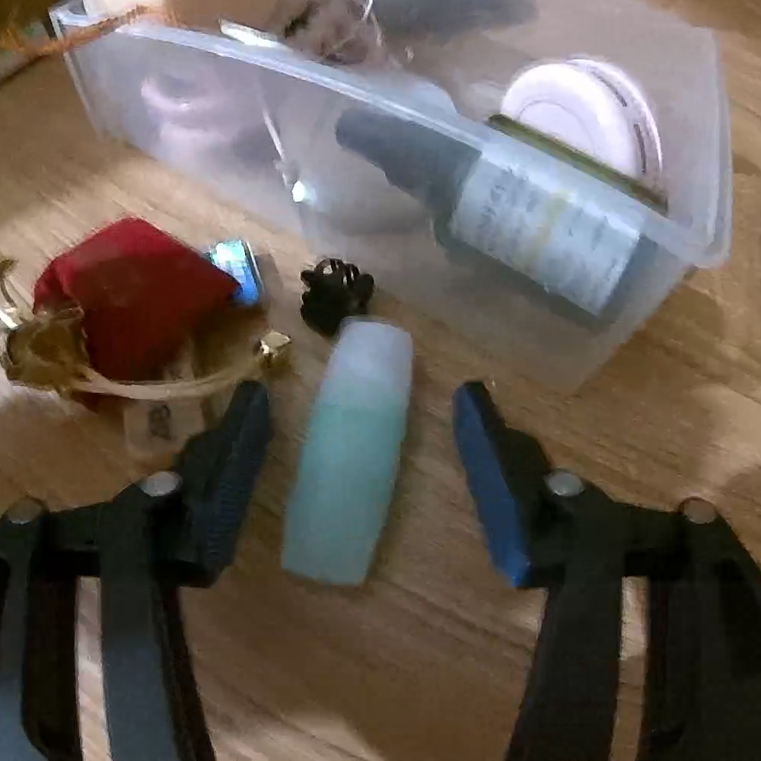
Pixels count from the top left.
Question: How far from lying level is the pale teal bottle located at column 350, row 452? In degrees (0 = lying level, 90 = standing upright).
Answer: 6°

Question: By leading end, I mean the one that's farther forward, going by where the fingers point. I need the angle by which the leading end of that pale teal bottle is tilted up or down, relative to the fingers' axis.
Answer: up by 43°

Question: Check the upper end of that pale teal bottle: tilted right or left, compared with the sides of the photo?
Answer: right

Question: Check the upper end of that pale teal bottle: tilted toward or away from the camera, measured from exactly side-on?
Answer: away

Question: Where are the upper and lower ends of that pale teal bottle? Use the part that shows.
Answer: column 380, row 321 and column 320, row 582

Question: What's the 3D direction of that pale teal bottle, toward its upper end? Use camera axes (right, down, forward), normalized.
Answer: [0.19, -0.92, 0.33]

